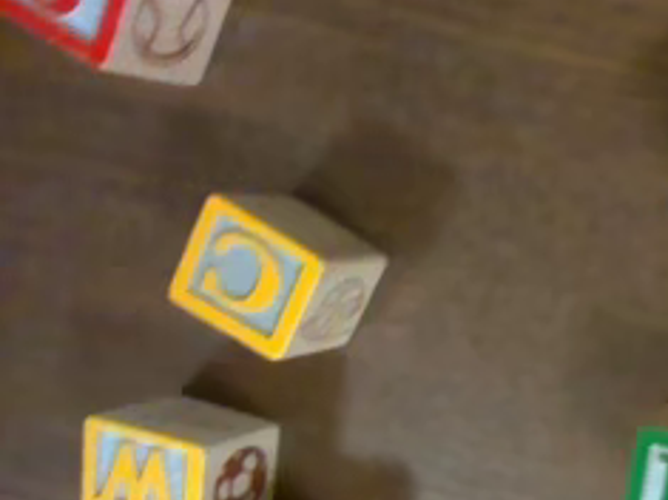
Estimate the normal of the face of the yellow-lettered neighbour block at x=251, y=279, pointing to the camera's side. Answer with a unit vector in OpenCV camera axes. (-0.51, 0.06, -0.85)
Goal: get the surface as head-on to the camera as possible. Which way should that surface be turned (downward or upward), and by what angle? Turn it 7 degrees up.
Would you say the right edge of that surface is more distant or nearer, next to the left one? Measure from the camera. Nearer.
